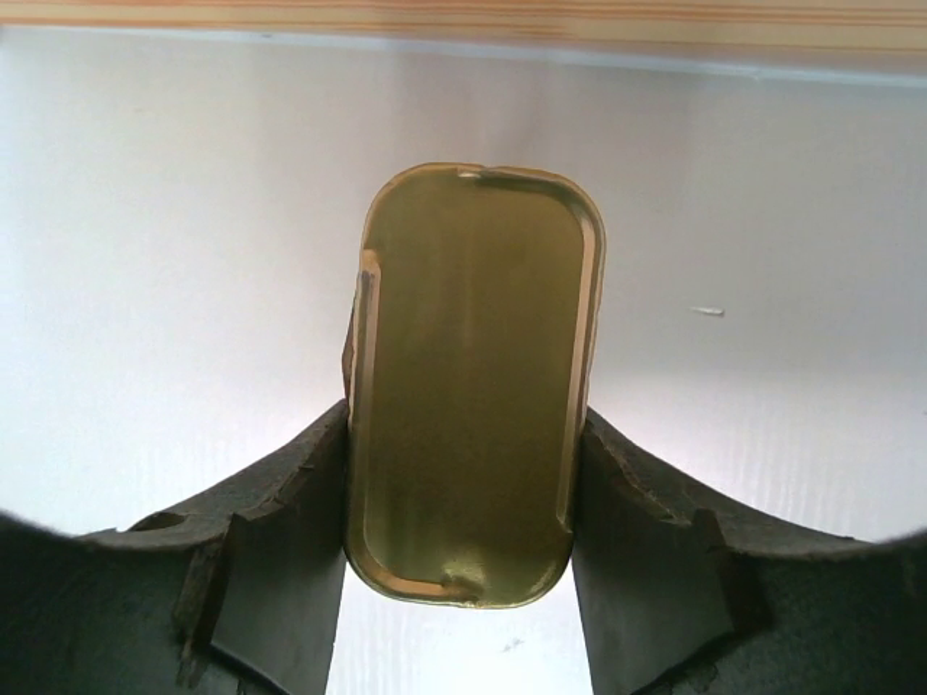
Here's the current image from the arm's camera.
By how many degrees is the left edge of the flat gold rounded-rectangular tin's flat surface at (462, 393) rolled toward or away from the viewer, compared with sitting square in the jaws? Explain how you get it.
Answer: Normal (right, down, forward): x=-0.04, y=0.02, z=-1.00
Line between the fingertips: x=1.00, y=0.00, z=0.00
Result: 2° away from the viewer.
